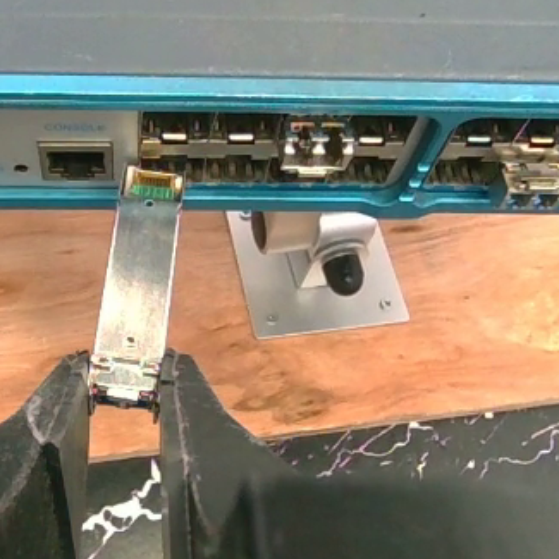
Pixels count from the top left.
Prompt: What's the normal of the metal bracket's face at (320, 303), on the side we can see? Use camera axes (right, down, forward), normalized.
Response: x=0.21, y=-0.46, z=-0.86

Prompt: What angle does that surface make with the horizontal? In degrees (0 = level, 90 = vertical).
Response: 1°

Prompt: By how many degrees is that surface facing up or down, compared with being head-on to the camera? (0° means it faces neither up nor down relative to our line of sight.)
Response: 26° up

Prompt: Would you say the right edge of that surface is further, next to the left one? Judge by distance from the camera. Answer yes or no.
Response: Yes

